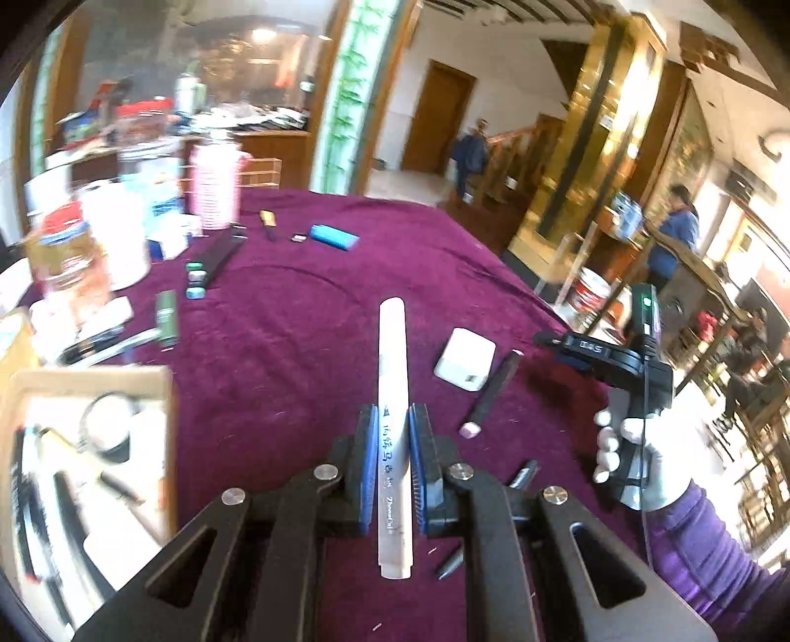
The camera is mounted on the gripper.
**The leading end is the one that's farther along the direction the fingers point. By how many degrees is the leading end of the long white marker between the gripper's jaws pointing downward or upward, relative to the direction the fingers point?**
41° upward.

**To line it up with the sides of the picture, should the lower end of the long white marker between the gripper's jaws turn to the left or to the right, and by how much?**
Turn it 1° to the left.

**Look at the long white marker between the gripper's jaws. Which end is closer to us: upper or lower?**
The lower end.

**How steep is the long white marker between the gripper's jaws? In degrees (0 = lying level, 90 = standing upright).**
15°.

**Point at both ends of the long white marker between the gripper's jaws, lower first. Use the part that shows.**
(395, 579) and (392, 297)

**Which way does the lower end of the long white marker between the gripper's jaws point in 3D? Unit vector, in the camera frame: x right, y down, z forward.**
(0.01, 0.81, -0.58)

